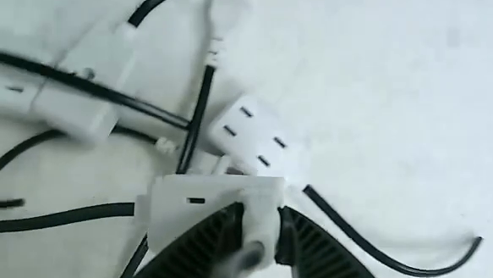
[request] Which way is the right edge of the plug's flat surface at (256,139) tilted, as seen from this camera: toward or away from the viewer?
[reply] Away.
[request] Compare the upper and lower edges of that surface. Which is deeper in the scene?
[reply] Upper.
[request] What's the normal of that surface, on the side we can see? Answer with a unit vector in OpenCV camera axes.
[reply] (0.13, -0.16, -0.98)
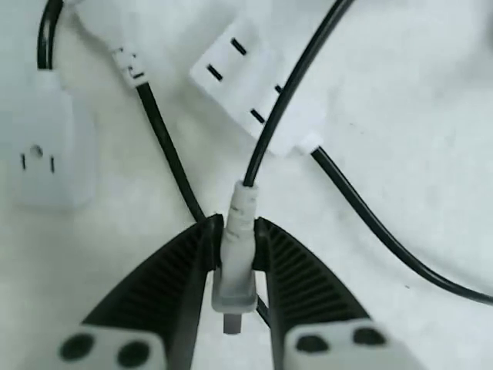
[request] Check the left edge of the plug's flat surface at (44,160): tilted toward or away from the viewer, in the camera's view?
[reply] Away.
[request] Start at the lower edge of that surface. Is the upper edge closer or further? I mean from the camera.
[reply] Closer.
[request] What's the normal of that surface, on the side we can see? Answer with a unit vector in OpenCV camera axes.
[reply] (-0.11, 0.20, -0.97)
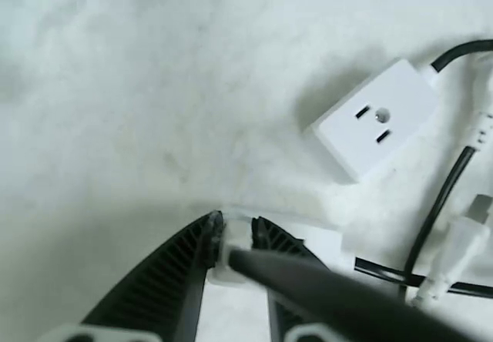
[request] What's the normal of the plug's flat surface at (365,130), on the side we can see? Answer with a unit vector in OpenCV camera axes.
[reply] (0.05, -0.01, -1.00)
